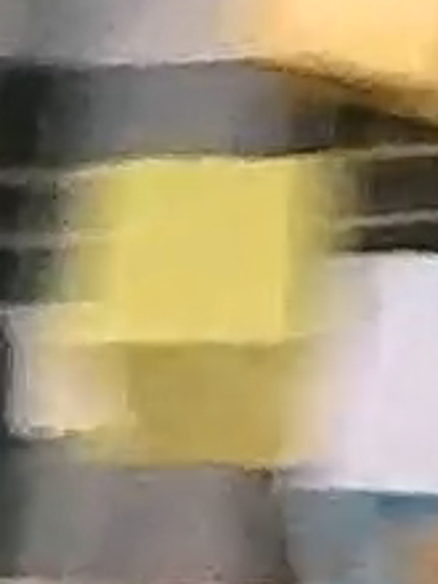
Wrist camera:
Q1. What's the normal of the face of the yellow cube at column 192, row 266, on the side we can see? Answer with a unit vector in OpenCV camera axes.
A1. (-0.20, -0.61, -0.76)

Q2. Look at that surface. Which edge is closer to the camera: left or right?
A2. the right edge

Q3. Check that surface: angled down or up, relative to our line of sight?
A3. up

